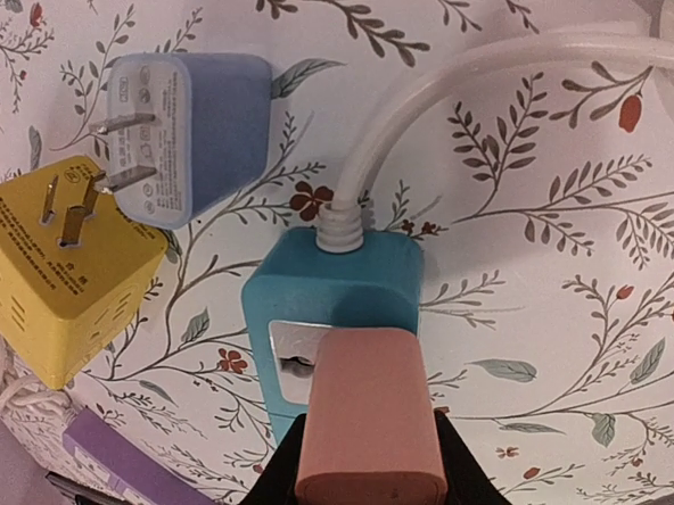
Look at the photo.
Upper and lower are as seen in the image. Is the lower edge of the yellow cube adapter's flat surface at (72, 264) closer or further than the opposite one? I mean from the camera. closer
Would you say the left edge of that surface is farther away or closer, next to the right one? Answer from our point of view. closer
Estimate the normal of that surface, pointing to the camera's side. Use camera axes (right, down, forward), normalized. (0.61, -0.63, -0.48)
